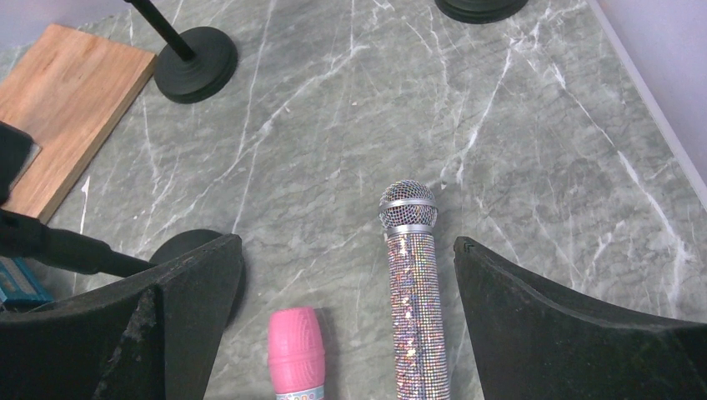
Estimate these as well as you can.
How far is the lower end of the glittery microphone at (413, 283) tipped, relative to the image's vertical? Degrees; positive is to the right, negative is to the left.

5

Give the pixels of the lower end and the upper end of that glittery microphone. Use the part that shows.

(423, 399) and (405, 180)

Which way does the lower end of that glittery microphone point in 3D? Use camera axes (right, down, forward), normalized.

(0.04, 0.96, -0.29)

